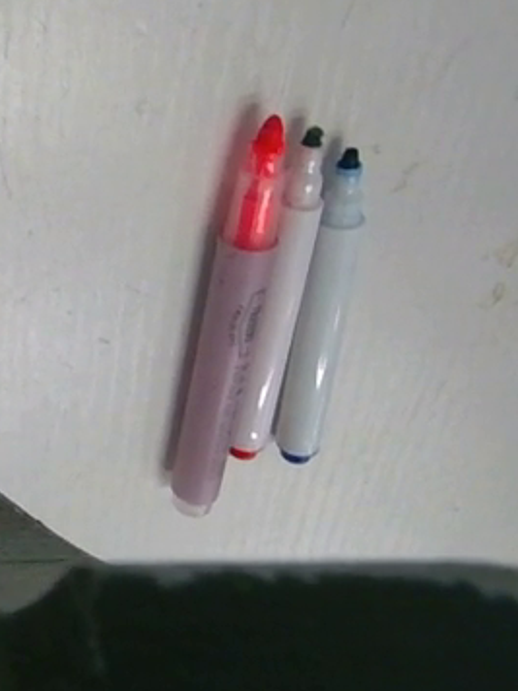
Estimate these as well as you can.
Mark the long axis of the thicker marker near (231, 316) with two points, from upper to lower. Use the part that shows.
(273, 115) and (188, 514)
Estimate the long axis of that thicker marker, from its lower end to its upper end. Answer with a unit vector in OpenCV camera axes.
x=0.18, y=-0.77, z=-0.62
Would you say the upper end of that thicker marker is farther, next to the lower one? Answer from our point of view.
No
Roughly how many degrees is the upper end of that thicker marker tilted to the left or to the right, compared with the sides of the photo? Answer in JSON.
{"direction": "right", "degrees": 12}
